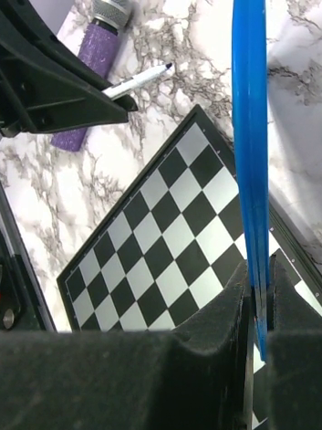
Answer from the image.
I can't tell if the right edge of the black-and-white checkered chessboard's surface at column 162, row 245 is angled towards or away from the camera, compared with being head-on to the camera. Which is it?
towards the camera

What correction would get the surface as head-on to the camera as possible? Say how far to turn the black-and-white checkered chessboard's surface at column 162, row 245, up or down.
turn it 8° down

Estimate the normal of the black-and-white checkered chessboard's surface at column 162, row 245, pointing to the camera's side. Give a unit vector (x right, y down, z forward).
x=-0.75, y=-0.16, z=-0.64

